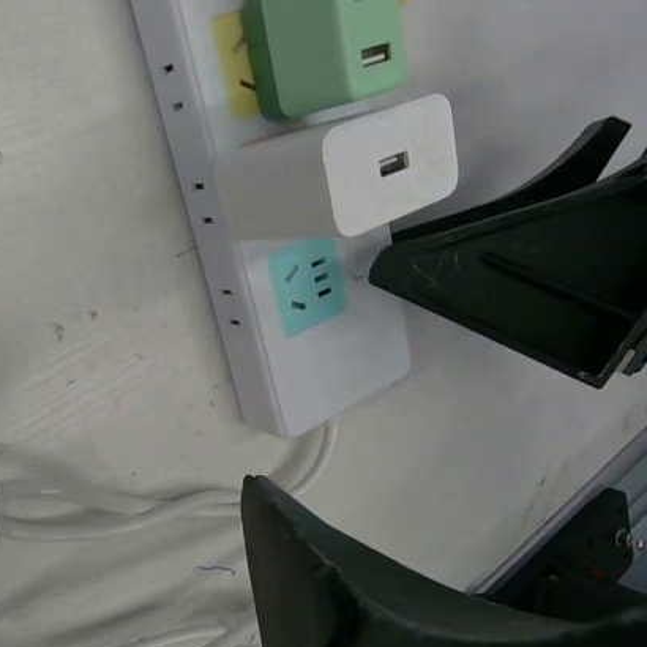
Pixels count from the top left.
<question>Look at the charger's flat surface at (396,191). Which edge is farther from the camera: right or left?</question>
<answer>The right edge.</answer>
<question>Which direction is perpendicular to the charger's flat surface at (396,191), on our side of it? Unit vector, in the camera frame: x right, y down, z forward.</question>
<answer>x=0.57, y=0.07, z=-0.82</answer>
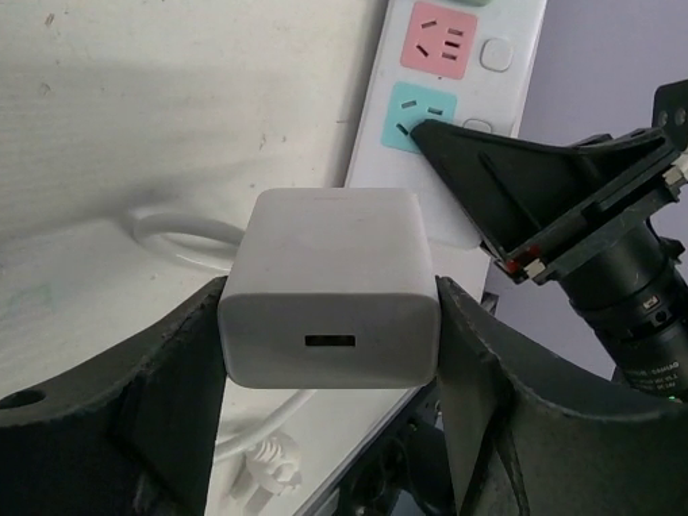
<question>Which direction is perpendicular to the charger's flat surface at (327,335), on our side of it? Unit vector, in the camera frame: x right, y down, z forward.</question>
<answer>x=-0.03, y=0.51, z=-0.86</answer>
